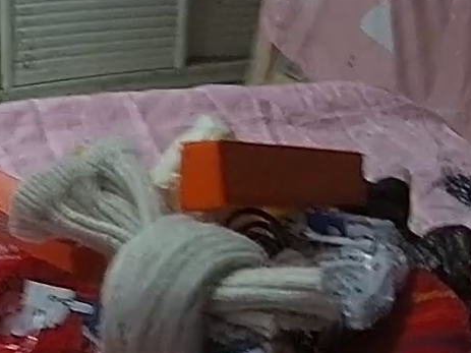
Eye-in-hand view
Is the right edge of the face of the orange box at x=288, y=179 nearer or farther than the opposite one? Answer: farther
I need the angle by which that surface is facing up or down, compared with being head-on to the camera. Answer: 8 deg up
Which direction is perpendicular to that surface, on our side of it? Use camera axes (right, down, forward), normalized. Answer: x=0.70, y=-0.10, z=-0.71
